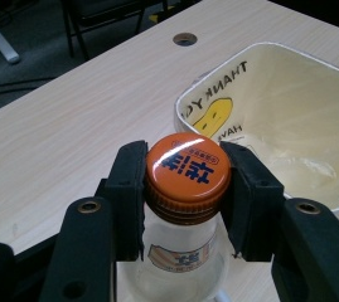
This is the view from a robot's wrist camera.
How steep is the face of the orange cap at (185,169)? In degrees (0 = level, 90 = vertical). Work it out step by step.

Normal (right, down, forward): (0.02, -0.69, -0.73)
Up: (-0.02, -0.59, -0.81)
Result: 8 degrees

